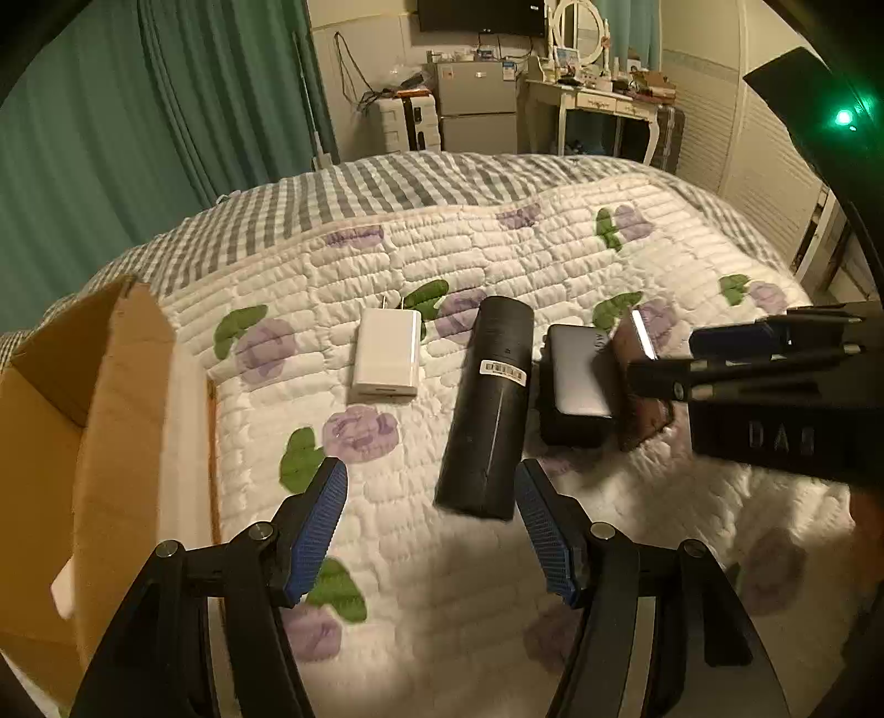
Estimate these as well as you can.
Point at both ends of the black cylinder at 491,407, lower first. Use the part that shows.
469,517 and 507,296
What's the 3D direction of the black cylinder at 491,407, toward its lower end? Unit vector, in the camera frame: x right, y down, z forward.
(-0.22, 0.81, -0.55)
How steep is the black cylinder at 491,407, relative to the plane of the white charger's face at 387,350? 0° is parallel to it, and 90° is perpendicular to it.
10°.
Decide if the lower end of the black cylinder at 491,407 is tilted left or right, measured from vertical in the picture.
Left.
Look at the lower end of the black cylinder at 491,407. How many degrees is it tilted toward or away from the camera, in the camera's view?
30° toward the camera.
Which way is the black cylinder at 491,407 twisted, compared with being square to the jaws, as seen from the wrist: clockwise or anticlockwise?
Clockwise.
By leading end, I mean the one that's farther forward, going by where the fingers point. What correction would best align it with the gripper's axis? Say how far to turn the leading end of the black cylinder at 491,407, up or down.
Turn it 44° down.
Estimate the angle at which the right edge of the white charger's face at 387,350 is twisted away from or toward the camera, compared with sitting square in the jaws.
3° away from the camera.
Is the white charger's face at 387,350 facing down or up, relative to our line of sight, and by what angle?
24° up.
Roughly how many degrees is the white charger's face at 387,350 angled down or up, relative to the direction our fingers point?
35° up.
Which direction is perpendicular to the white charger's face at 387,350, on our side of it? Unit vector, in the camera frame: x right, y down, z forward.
(0.10, -0.38, -0.92)
